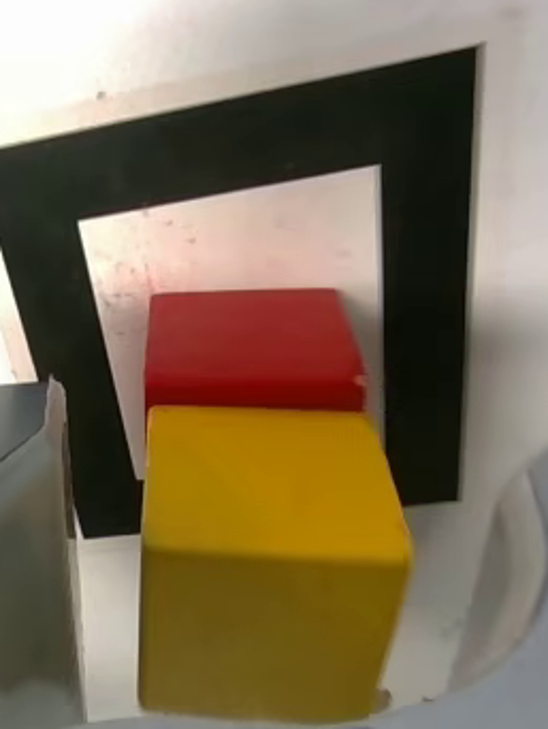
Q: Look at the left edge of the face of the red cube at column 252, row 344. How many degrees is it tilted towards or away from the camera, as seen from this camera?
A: towards the camera by 3°
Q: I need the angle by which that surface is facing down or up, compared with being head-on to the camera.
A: up by 62°
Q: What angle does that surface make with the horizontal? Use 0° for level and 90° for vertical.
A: 90°
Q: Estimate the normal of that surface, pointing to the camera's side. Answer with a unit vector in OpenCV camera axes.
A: x=0.04, y=-0.88, z=-0.48
